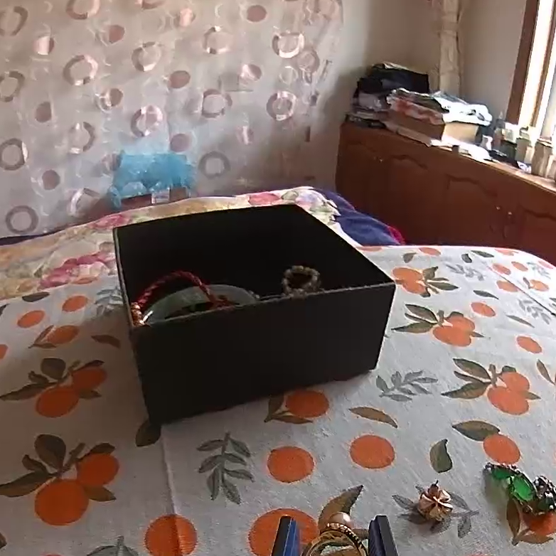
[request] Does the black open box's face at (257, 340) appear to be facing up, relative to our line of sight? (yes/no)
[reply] no
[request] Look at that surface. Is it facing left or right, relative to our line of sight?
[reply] right
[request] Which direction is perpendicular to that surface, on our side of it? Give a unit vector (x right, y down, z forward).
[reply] [0.37, 0.45, -0.81]
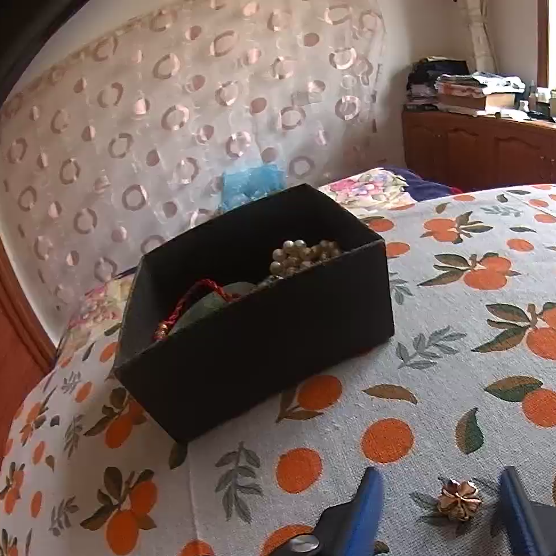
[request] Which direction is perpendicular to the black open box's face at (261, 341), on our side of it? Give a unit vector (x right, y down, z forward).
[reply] [0.23, 0.42, -0.88]
